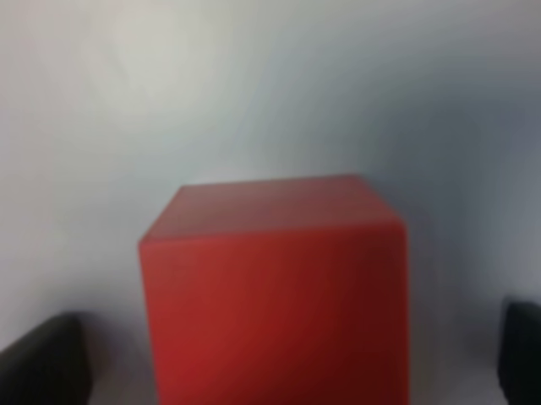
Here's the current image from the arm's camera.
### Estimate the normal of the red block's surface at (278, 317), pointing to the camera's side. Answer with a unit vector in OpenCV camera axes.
[0.06, 0.24, -0.97]

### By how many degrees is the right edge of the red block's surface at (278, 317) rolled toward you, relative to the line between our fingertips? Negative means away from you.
-3

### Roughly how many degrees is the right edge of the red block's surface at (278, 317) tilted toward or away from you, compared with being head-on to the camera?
5° away from me.

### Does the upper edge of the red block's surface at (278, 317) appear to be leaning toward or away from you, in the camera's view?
Toward me.

